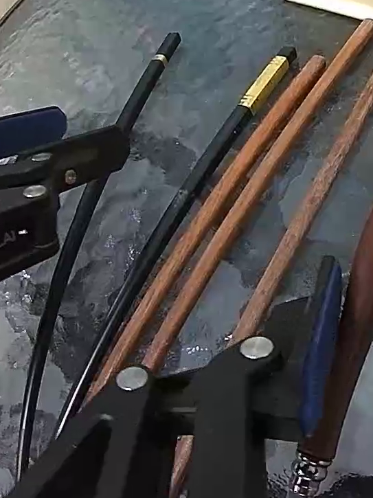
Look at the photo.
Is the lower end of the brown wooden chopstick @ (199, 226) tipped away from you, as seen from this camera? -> No.
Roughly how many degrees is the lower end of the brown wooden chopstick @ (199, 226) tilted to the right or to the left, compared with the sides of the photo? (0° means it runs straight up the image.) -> 34 deg left.
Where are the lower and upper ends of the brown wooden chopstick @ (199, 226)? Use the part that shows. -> (93, 402) and (324, 58)
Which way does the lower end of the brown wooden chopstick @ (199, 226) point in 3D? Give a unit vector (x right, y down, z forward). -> x=-0.56, y=0.82, z=-0.12
